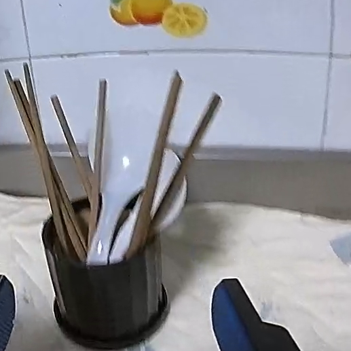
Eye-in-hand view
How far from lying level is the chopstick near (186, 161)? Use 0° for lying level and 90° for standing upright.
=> 57 degrees
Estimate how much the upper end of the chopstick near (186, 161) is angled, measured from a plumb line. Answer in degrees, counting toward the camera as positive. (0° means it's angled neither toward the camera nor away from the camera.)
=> -21
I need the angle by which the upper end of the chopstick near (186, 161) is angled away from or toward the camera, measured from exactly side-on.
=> 8 degrees toward
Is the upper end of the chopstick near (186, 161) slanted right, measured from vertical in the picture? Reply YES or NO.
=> YES
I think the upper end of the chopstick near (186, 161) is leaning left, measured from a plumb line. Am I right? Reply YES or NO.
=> NO
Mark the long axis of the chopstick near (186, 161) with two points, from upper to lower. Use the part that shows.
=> (217, 94) and (152, 227)
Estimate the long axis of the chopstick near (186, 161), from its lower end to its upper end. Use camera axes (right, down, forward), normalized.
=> (0.44, -0.88, -0.17)
